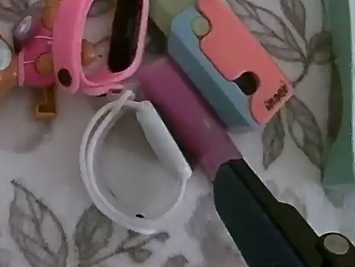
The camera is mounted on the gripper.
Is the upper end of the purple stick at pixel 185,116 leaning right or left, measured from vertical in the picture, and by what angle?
left by 36°
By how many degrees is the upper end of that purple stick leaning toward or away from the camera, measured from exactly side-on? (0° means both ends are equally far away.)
toward the camera by 2°
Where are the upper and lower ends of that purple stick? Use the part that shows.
145,62 and 224,171
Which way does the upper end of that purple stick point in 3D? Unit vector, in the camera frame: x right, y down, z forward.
(-0.59, -0.81, -0.05)
